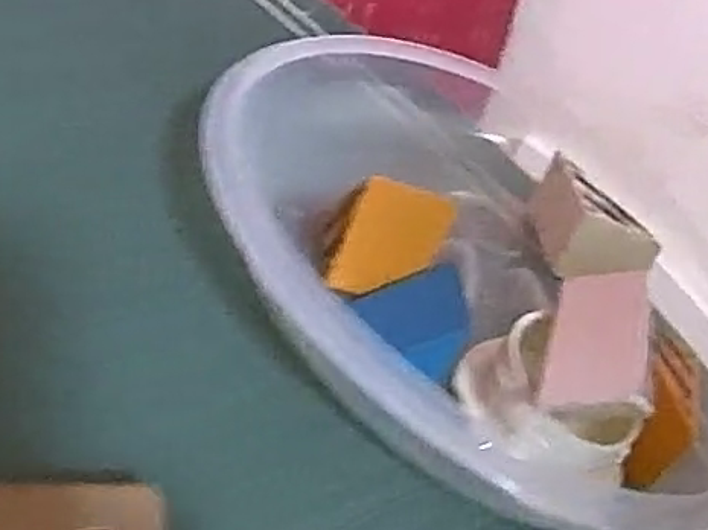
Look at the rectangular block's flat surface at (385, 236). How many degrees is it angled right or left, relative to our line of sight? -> right by 9 degrees
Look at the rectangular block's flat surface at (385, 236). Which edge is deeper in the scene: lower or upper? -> lower
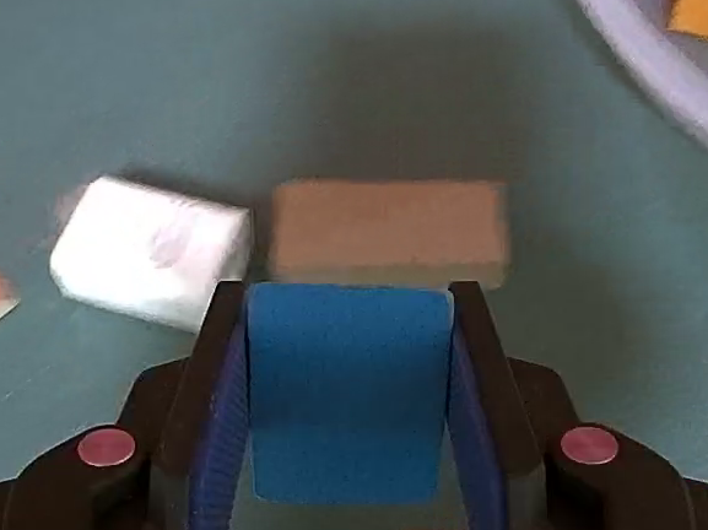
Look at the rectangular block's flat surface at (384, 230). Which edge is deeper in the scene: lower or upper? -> upper
